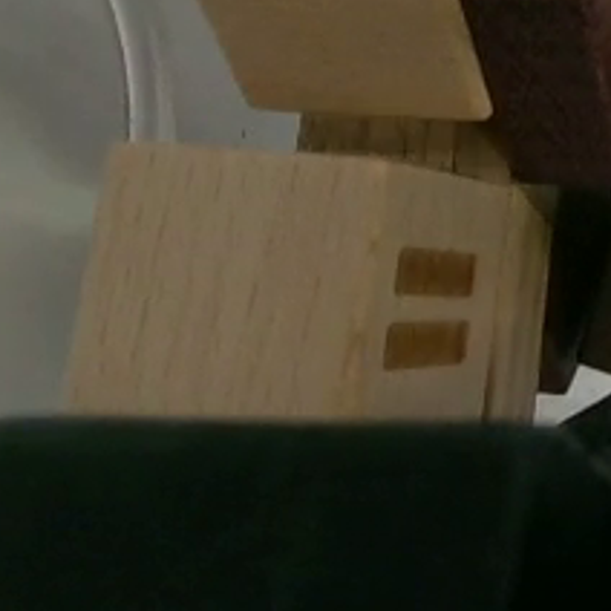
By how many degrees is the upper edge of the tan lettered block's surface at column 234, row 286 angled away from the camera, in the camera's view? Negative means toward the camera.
0
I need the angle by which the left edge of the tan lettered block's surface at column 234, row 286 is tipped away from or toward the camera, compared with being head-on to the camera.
away by 31°
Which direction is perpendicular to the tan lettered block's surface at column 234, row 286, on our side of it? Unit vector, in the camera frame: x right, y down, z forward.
x=-0.47, y=0.02, z=-0.88
